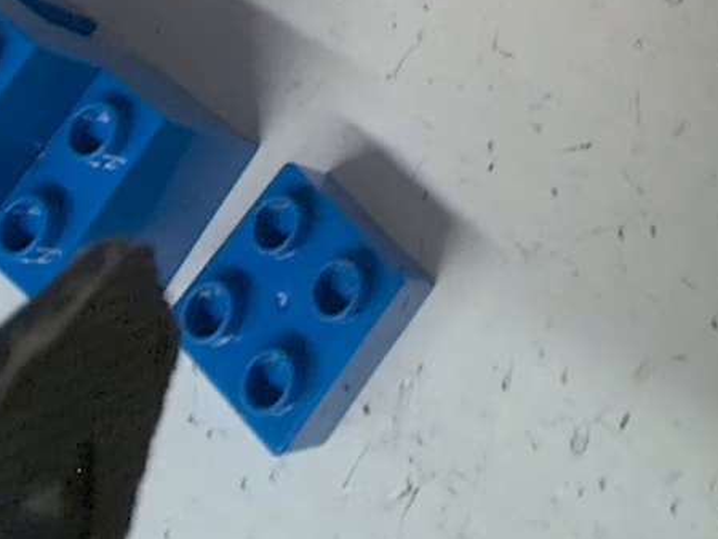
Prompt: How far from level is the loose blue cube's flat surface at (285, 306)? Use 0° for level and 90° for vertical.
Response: 2°.

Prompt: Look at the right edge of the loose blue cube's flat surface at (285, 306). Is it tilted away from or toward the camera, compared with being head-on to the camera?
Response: Toward the camera.

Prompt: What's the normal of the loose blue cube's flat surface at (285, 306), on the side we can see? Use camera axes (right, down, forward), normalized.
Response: [-0.33, -0.09, -0.94]

